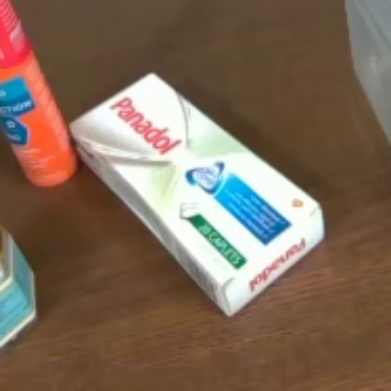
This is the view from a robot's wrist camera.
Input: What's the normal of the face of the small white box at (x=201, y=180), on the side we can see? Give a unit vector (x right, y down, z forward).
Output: x=-0.18, y=-0.61, z=-0.77
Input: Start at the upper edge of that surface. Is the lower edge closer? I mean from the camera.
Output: yes
